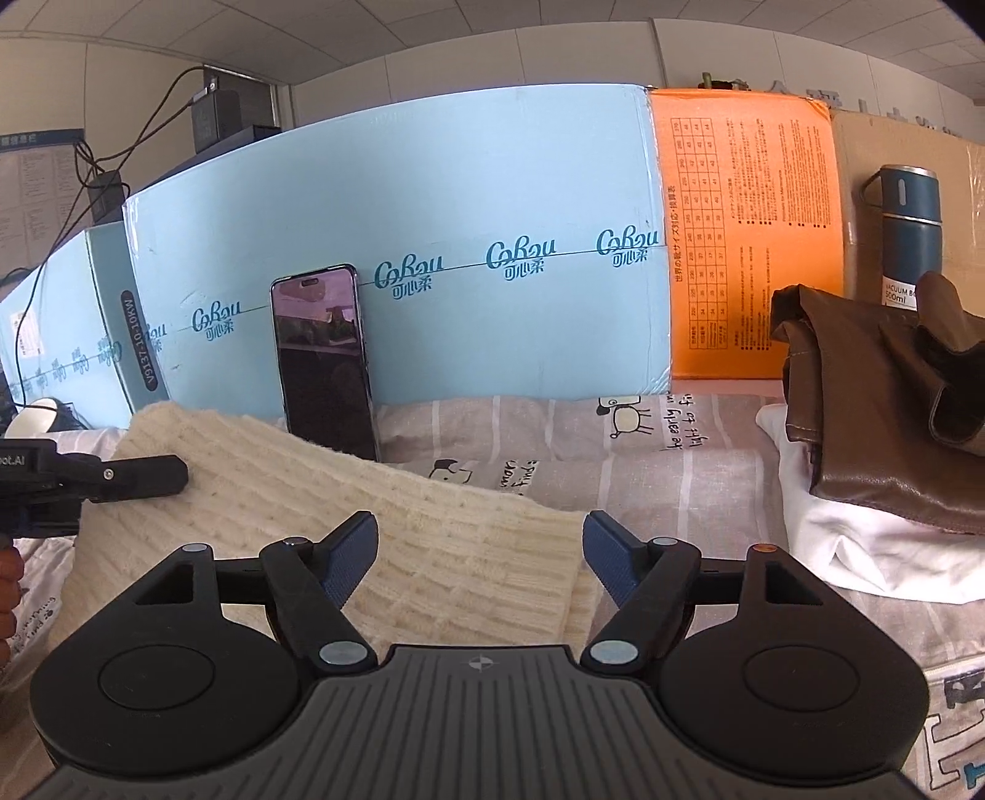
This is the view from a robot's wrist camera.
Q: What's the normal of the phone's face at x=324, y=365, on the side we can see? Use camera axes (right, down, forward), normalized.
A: [-0.07, 0.12, -0.99]
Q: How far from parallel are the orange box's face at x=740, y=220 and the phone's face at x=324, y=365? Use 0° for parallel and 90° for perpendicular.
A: 21 degrees.
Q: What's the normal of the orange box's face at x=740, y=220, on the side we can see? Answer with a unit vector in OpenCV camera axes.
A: [-0.28, 0.39, -0.88]
